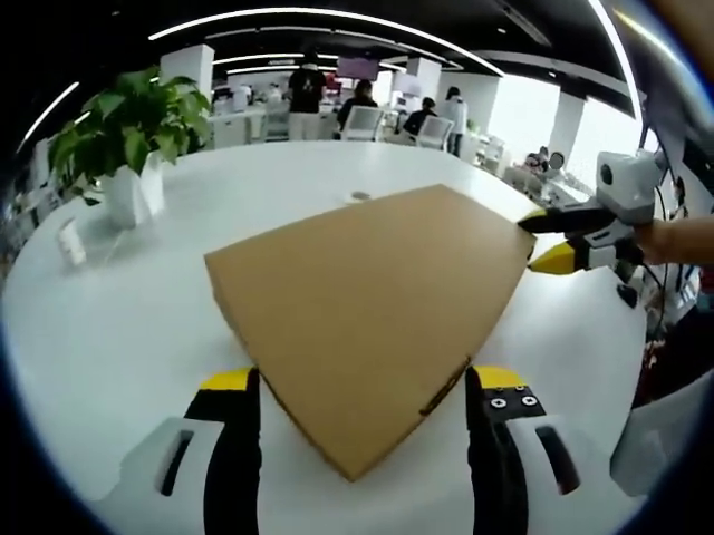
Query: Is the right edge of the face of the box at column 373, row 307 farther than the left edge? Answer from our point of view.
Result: Yes.
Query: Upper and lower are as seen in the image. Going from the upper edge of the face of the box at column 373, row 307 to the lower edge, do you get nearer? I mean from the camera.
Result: Yes.
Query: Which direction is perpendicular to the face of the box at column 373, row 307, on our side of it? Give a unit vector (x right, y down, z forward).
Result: [0.12, -0.73, -0.67]
